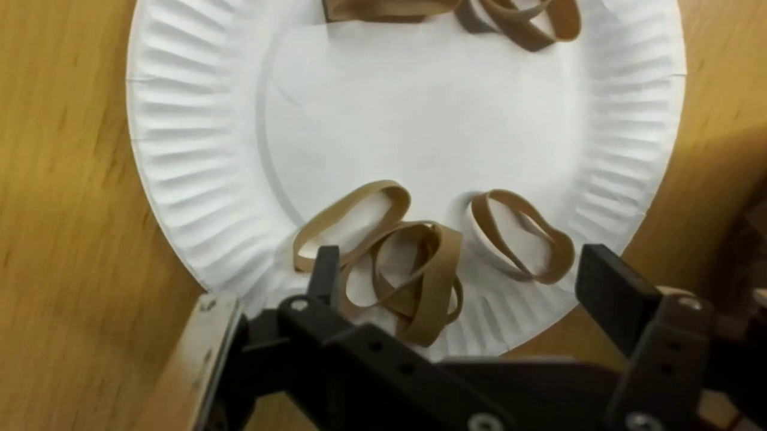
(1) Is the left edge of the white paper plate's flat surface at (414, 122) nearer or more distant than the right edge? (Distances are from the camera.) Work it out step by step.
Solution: Normal (right, down, forward): [0.21, 0.20, -0.96]
Result: Nearer.
